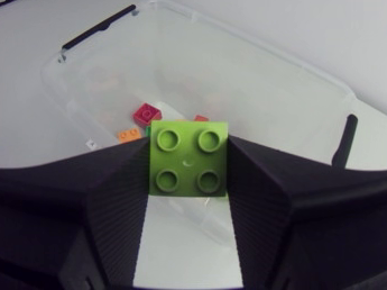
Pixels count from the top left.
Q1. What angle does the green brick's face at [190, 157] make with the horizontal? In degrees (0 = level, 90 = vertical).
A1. 33°

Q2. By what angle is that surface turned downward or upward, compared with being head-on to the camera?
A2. downward by 7°

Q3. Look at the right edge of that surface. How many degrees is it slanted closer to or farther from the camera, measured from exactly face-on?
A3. farther from the camera by 3°

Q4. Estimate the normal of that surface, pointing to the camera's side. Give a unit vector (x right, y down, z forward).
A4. (0.06, 0.07, -1.00)

